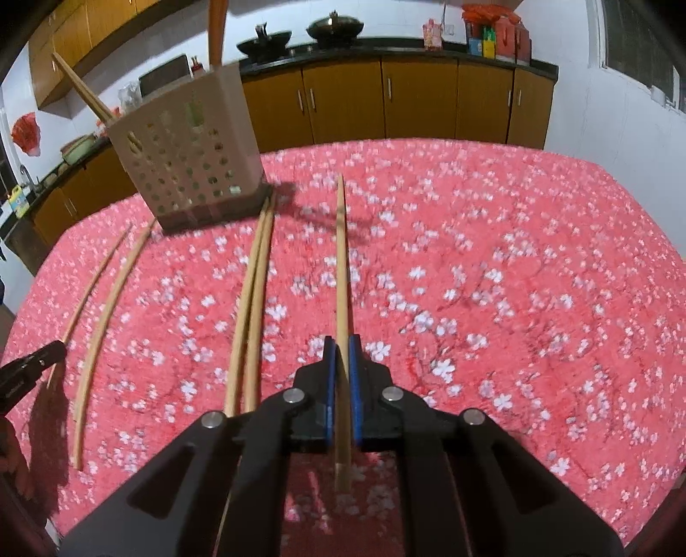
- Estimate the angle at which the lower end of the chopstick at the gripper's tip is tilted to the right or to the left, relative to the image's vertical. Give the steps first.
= Ends: lower <343, 492>; upper <341, 175>
Result: 0 degrees
